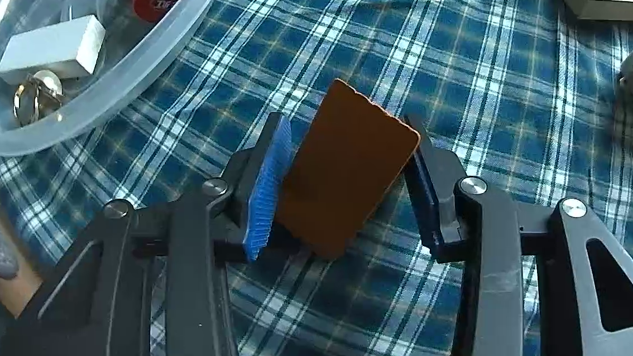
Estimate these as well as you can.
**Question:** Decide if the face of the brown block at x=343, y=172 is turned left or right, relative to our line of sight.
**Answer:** Left.

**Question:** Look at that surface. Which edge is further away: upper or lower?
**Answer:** The lower edge.

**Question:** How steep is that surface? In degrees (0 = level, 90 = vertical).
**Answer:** 38 deg.

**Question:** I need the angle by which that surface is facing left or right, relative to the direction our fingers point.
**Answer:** 23 deg left.

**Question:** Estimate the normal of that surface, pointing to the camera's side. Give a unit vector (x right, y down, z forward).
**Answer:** [-0.45, 0.30, -0.84]

